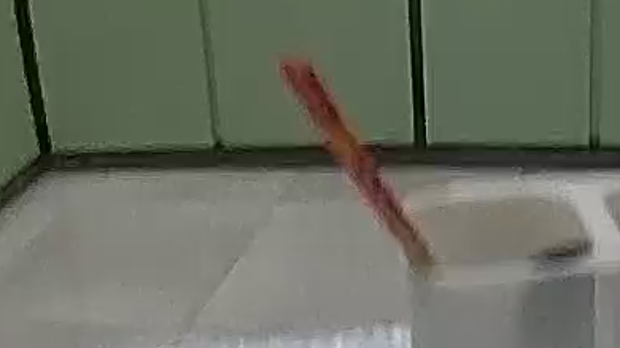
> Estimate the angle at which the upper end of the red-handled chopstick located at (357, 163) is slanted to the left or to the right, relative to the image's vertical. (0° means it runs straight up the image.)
34 deg to the left
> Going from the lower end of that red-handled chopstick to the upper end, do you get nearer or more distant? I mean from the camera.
nearer
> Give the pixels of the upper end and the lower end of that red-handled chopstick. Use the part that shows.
(286, 57) and (429, 268)
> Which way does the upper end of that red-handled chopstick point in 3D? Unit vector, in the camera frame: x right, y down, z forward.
x=-0.50, y=-0.68, z=-0.54
